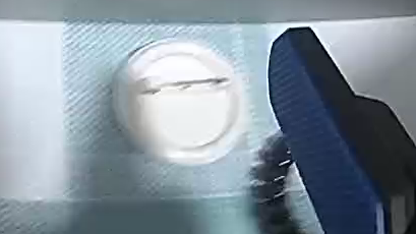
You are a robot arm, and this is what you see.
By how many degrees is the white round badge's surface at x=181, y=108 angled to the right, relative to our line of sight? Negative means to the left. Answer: 21
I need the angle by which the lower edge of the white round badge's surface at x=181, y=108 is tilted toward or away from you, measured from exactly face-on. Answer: toward by 21 degrees
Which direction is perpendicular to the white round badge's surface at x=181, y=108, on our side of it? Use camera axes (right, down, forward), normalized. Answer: (0.37, -0.32, -0.87)
